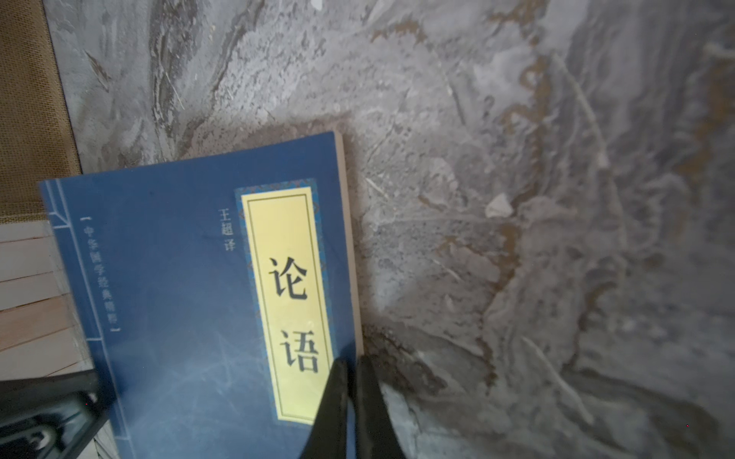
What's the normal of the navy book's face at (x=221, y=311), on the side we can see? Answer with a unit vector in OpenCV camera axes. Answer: [-0.23, 0.15, -0.96]
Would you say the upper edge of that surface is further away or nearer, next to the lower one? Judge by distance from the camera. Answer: Nearer
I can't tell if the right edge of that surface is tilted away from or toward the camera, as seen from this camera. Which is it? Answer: Toward
